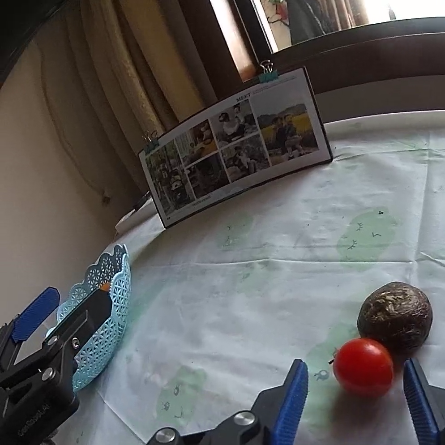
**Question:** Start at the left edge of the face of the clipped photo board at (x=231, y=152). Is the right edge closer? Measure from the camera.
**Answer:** Yes.

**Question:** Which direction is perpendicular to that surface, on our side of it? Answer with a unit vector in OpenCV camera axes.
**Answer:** x=-0.41, y=0.28, z=-0.87

